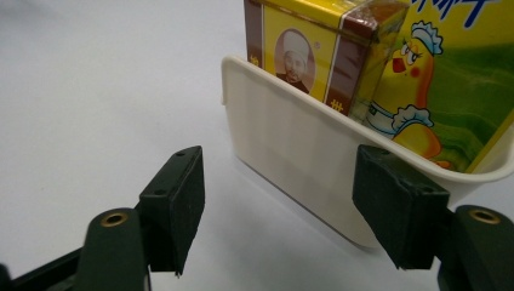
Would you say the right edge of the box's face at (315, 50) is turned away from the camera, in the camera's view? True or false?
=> False
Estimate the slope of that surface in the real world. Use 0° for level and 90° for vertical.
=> 90°
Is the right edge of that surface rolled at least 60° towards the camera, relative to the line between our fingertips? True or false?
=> False
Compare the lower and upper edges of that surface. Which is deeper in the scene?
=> The lower edge
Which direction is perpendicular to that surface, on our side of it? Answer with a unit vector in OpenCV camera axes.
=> [-0.65, 0.56, -0.52]
